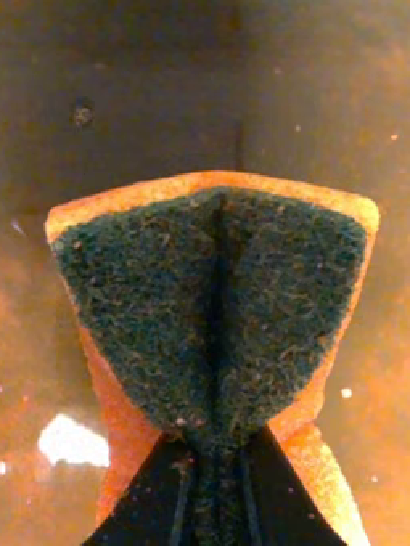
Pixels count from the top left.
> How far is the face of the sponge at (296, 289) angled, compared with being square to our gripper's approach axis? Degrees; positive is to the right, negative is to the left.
0
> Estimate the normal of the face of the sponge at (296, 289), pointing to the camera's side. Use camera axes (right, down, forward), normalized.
(-0.02, -0.01, -1.00)
